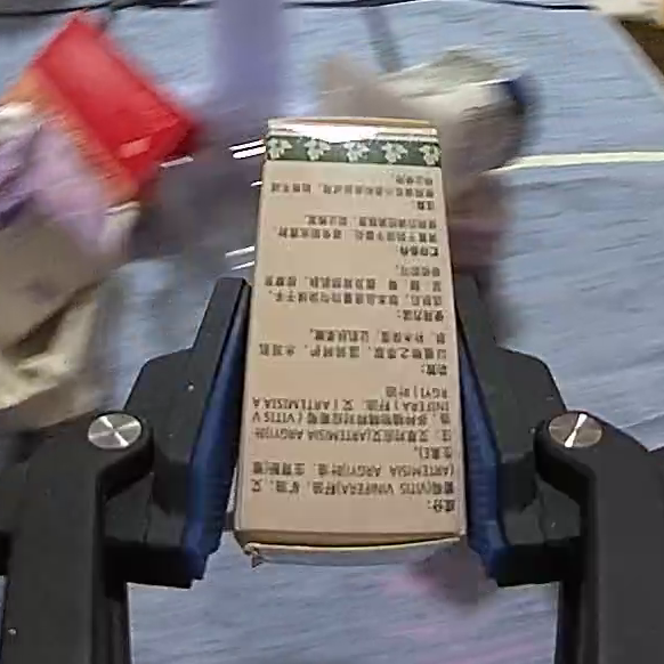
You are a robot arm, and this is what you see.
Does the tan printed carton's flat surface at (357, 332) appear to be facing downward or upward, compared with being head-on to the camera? Up
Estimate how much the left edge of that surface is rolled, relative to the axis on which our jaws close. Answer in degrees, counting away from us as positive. -5
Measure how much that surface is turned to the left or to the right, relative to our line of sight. 7° right
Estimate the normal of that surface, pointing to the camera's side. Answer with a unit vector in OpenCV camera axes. x=0.08, y=-0.44, z=-0.90
